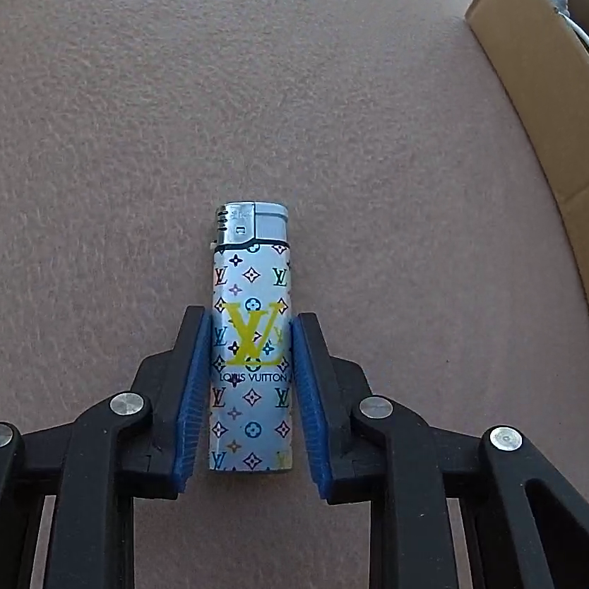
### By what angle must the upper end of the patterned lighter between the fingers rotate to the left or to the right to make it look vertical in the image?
Turn it left by 1°

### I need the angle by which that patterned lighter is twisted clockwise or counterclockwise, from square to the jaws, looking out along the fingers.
CW by 2°

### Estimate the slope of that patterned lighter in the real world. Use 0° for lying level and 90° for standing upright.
0°

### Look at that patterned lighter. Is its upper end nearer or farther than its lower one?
Farther

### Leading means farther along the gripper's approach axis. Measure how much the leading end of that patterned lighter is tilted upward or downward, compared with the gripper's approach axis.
Up by 48°

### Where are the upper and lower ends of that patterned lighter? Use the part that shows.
x=256, y=202 and x=250, y=471

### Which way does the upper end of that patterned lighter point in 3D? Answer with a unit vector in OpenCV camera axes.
[-0.01, -0.96, 0.27]

